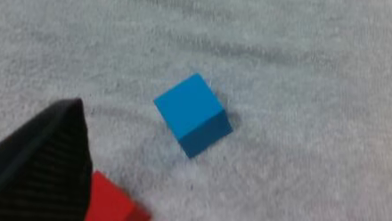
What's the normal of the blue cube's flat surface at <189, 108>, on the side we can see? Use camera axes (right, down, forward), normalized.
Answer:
x=-0.21, y=-0.40, z=-0.89
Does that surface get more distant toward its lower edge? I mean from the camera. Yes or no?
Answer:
no
